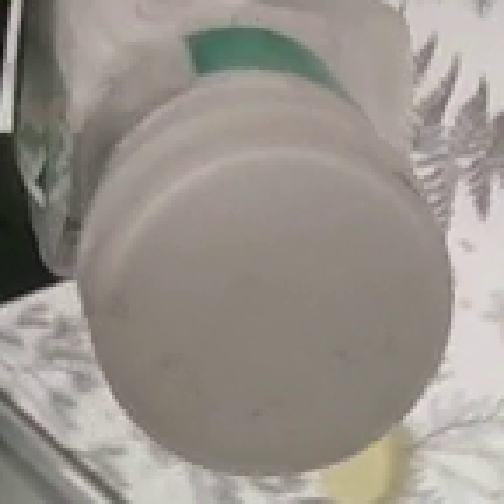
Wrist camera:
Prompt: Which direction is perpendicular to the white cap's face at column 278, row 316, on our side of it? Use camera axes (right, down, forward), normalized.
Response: x=-0.01, y=0.28, z=-0.96

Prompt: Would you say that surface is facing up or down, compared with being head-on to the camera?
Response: down

